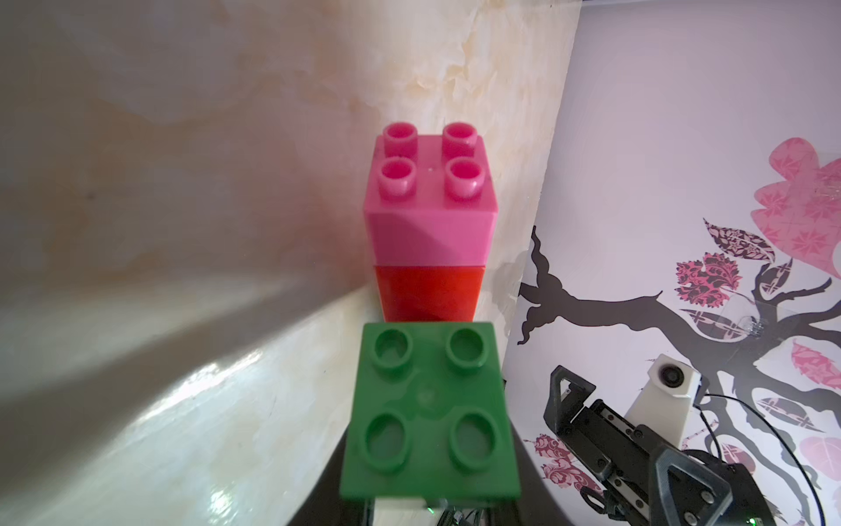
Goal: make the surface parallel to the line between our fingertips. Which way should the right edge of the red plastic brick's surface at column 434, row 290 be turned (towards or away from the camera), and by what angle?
turn it towards the camera by 1°
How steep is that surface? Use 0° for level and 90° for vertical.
59°
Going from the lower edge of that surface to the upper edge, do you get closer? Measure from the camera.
yes
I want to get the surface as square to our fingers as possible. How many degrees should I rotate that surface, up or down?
turn it up by 18°
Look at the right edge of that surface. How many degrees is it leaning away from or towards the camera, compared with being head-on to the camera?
away by 3°
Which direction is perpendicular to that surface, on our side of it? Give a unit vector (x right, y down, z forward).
x=0.01, y=0.73, z=-0.69
